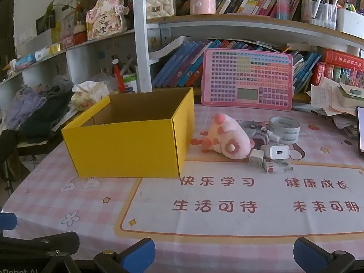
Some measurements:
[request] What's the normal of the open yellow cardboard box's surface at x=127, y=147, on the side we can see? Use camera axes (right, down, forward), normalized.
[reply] x=-0.17, y=0.46, z=-0.87
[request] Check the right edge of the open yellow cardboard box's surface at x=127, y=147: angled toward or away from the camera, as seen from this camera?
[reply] Toward the camera.
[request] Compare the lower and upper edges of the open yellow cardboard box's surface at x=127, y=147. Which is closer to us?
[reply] The upper edge.
